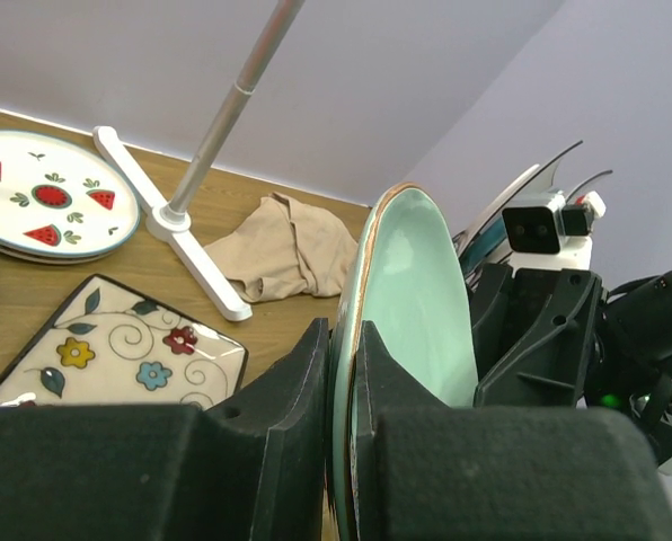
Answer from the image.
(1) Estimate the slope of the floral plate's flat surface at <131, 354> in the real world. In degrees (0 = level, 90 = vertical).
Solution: 1°
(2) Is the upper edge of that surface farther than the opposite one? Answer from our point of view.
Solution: Yep
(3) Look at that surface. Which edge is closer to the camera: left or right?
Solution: The left edge
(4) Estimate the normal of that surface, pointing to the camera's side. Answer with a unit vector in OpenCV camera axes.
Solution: [0.57, -0.59, -0.57]
